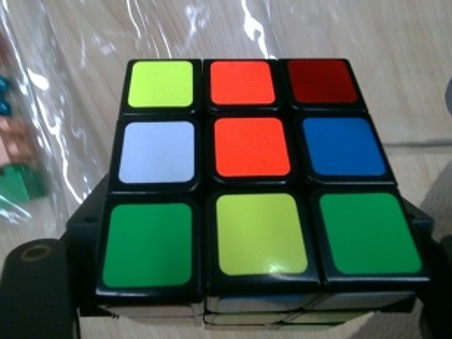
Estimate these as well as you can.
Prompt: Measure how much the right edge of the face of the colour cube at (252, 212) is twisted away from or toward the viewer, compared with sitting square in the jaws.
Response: Toward the viewer by 1 deg.

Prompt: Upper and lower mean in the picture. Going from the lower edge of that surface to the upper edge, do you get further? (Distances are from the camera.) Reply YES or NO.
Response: YES

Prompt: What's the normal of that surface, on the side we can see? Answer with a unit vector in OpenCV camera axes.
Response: [0.04, -0.51, -0.86]

